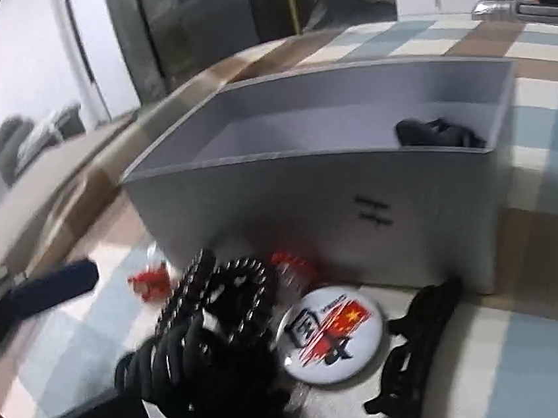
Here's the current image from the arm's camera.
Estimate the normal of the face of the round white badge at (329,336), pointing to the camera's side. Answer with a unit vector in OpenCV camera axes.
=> x=-0.32, y=-0.75, z=-0.58
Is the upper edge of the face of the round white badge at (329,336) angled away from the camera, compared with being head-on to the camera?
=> Yes.
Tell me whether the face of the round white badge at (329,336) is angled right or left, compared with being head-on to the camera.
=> Left.
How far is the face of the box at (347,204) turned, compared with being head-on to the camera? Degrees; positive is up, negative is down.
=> -39
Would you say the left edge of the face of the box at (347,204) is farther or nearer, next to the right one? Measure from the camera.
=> Farther.
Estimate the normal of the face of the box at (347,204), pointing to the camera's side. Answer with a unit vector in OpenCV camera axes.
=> x=-0.49, y=0.59, z=-0.64
